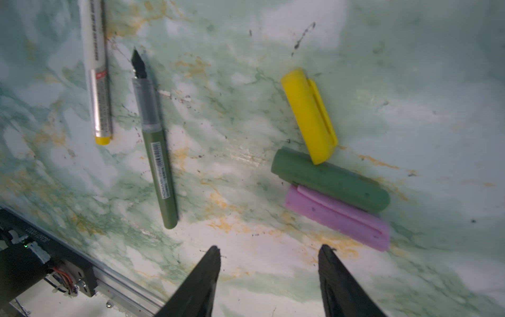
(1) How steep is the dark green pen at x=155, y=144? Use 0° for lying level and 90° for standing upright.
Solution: 0 deg.
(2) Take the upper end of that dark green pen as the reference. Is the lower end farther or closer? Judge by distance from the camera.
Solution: Farther.
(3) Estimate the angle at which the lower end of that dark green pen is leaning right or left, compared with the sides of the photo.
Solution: Right by 12 deg.
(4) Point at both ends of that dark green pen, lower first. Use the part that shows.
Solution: x=172, y=227 and x=136, y=48
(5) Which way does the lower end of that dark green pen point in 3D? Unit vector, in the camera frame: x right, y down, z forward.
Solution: [0.00, 0.91, 0.41]
